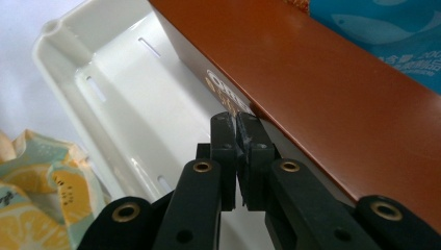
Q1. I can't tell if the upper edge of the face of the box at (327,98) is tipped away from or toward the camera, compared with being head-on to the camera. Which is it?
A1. Away

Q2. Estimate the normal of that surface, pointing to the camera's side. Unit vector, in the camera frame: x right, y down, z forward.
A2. [-0.19, -0.37, -0.91]

